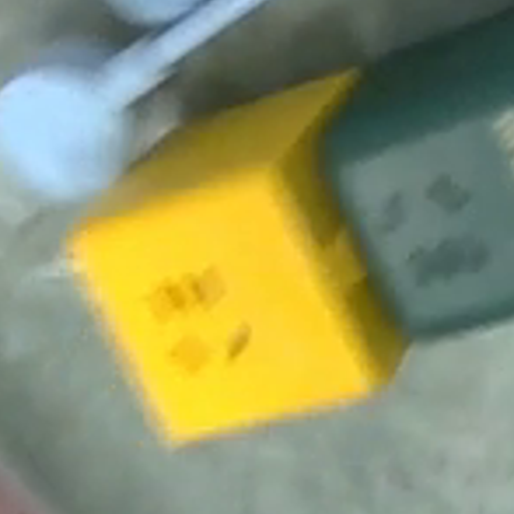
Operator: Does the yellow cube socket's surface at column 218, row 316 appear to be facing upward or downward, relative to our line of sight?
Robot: Downward.
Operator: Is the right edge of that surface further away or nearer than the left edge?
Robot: Nearer.
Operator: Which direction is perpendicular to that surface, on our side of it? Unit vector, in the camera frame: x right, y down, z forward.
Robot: (-0.38, 0.48, -0.79)
